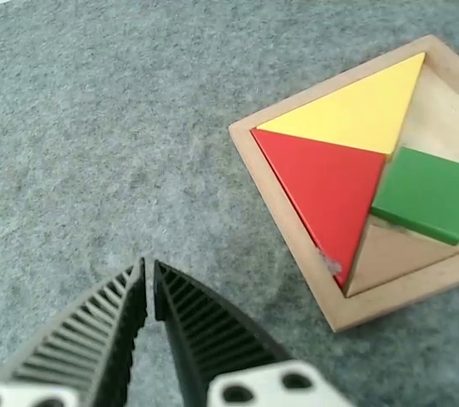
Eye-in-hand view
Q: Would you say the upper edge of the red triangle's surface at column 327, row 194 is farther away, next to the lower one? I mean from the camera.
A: Yes
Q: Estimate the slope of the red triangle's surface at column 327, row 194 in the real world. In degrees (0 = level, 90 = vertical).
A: 0 deg
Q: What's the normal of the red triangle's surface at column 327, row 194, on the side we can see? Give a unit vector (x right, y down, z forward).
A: (-0.19, -0.47, -0.86)
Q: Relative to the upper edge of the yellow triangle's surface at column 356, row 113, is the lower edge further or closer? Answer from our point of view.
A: Closer
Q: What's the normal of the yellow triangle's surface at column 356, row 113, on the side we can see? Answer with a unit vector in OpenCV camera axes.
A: (-0.18, -0.48, -0.86)
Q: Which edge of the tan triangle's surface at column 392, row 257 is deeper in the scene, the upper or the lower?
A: Upper
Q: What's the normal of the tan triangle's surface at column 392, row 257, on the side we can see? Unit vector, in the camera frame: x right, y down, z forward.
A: (-0.18, -0.44, -0.88)
